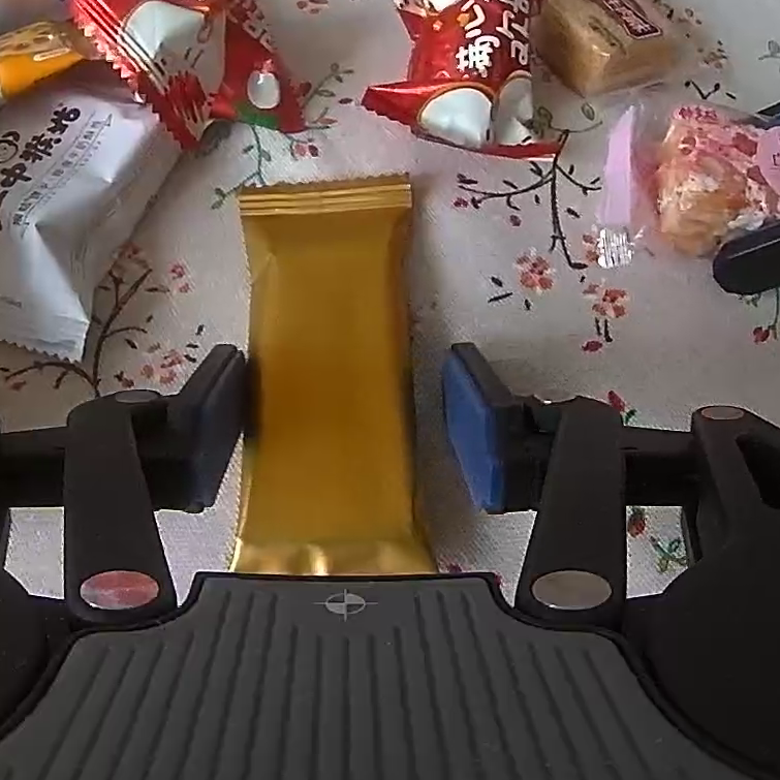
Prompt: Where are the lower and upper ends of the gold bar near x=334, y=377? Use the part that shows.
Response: x=332, y=576 and x=336, y=176

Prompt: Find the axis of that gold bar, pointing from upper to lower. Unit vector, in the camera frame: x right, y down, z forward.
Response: (0.03, 0.90, -0.42)

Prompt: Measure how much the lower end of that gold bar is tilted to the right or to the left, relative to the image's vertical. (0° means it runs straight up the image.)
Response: 0°

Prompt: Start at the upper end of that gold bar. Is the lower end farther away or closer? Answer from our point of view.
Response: closer

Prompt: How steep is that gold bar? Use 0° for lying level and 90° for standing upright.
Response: 0°

